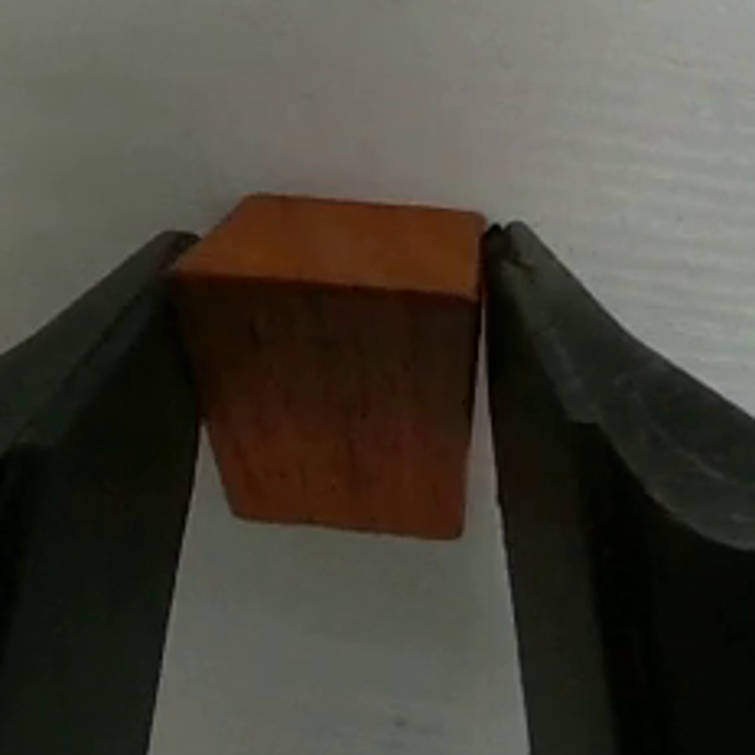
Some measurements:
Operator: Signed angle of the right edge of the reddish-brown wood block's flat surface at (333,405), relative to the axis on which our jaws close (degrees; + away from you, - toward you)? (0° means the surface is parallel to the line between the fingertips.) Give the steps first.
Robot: Normal (right, down, forward): (-0.09, 0.76, -0.65)
Line between the fingertips: (1.00, -0.01, -0.02)
Result: -5
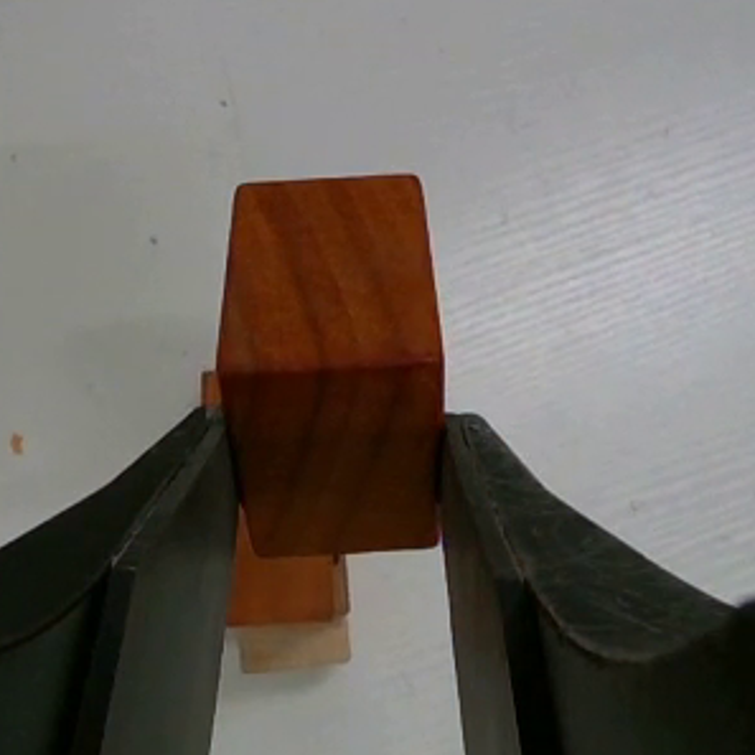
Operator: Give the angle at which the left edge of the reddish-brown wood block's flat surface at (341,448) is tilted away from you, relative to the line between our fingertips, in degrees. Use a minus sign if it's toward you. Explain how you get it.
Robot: Normal (right, down, forward): (0.03, 0.69, -0.72)
Line between the fingertips: (1.00, -0.01, 0.00)
Result: -2
